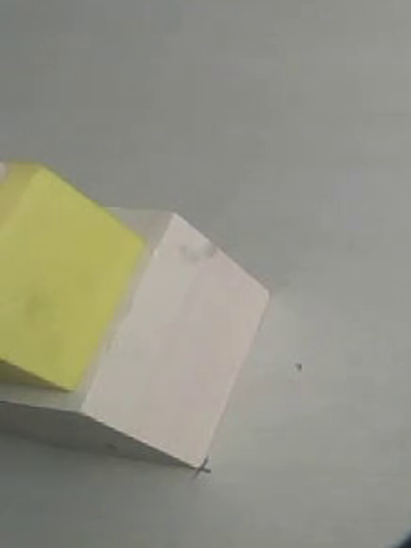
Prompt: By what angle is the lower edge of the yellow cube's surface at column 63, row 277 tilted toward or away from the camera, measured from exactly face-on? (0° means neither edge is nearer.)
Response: 6° away

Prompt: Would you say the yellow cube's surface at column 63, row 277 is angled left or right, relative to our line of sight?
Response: Right

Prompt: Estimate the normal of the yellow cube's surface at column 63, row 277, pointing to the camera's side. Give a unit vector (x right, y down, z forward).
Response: [0.75, 0.07, -0.66]

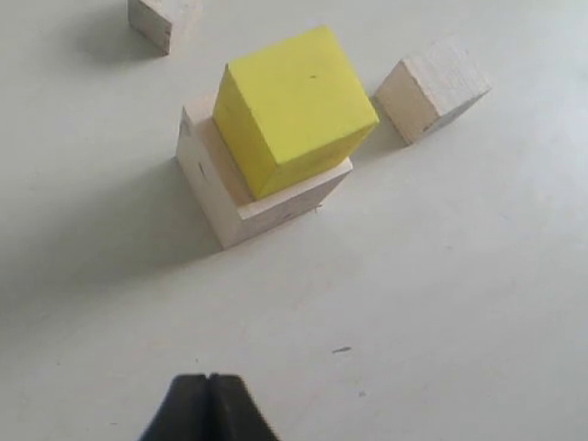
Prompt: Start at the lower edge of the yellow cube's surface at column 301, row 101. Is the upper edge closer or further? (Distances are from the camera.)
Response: Further

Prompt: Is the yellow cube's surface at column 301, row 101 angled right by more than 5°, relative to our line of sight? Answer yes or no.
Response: Yes

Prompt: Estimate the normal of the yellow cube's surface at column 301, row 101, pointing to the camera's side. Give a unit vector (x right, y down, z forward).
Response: [0.26, -0.29, -0.92]

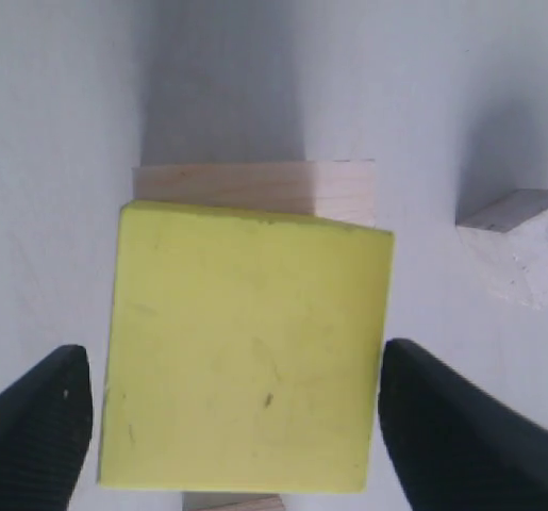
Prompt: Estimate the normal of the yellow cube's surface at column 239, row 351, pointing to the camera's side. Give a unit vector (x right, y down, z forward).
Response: [0.20, 0.12, -0.97]

